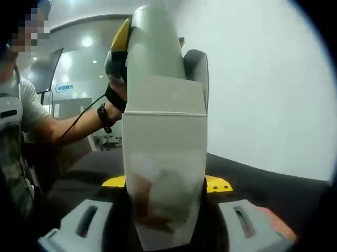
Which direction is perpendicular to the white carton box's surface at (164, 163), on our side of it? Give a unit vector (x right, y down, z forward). x=0.16, y=-0.01, z=-0.99
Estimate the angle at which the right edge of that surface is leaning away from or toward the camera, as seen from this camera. Away by 8 degrees
